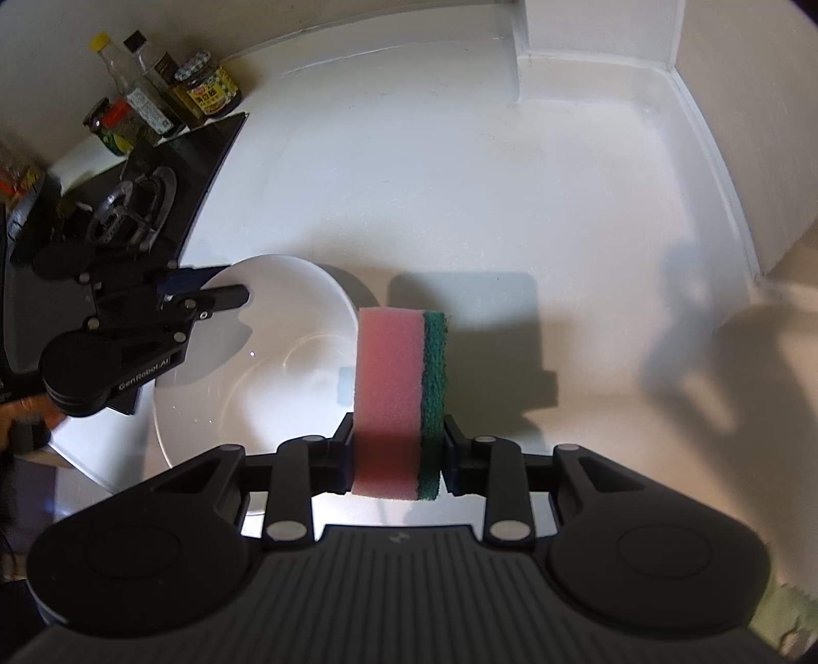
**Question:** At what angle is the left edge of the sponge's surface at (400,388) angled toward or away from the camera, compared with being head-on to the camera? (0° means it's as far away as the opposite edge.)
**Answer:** 0 degrees

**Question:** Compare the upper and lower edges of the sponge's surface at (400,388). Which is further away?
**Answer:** the upper edge

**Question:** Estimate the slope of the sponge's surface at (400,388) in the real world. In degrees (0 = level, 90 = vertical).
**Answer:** 15 degrees

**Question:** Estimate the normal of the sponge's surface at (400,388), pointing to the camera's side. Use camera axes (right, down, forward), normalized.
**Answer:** x=0.02, y=-0.33, z=-0.94

